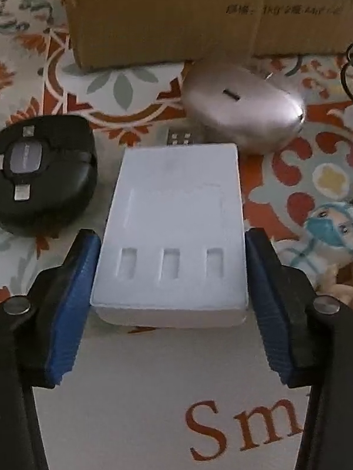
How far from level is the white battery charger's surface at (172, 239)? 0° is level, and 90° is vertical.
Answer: 13°.
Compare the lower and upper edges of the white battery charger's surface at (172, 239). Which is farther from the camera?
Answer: Upper.
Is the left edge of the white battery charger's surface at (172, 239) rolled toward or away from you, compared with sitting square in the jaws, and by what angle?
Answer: 7° away.
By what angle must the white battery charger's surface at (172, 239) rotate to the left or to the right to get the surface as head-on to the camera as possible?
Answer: Turn it 7° right.
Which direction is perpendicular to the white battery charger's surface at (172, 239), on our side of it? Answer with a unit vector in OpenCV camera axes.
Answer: (-0.09, -0.56, -0.82)
